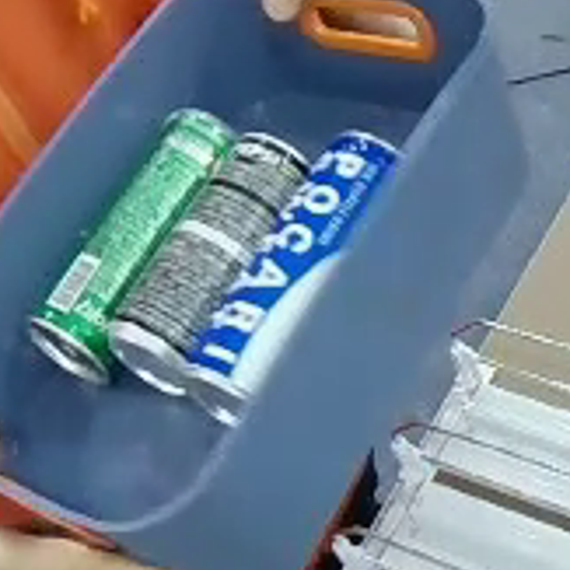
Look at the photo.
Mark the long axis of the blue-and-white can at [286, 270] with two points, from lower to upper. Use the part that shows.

[200, 407] and [376, 136]

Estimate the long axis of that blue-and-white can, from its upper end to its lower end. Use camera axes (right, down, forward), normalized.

x=-0.50, y=0.77, z=-0.40

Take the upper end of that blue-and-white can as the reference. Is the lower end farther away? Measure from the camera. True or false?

false

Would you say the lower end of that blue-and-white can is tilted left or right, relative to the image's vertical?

left

